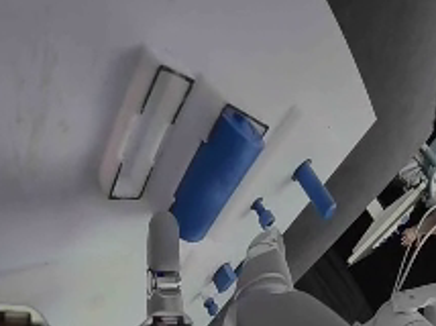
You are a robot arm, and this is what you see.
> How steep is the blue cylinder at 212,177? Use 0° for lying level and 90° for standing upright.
3°
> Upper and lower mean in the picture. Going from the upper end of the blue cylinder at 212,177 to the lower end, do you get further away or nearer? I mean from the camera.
Further away
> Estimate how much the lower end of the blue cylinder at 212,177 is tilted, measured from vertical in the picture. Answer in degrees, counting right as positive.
-31
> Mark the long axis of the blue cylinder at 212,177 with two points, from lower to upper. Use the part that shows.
179,234 and 247,120
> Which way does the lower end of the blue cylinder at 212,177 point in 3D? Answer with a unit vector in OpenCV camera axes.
(-0.54, 0.73, 0.41)
